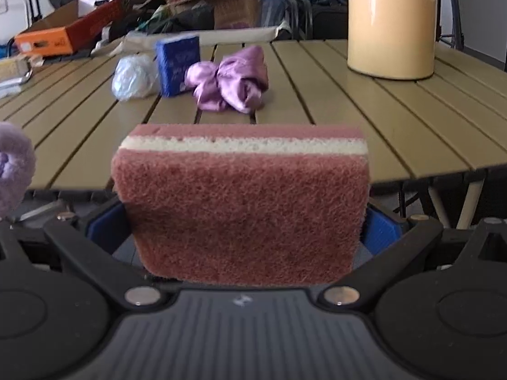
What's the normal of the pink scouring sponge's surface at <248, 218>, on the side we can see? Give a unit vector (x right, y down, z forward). [-0.08, 0.53, -0.85]
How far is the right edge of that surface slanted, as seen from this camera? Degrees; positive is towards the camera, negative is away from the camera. 7
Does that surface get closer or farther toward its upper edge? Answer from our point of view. closer
